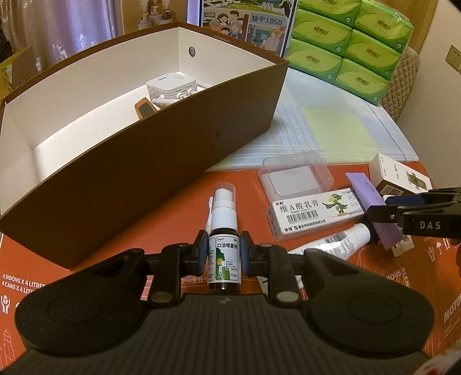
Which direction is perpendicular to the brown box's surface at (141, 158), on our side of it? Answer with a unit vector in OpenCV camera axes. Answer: (0.70, 0.65, -0.31)
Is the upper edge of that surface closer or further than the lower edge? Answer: closer
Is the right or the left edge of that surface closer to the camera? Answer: left
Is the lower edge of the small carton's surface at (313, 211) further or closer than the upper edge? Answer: closer
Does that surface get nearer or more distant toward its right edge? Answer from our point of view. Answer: more distant
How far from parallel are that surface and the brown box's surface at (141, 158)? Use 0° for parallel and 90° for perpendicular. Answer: 88°
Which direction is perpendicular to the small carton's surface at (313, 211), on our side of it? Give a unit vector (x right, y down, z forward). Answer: (0.09, -0.55, -0.83)
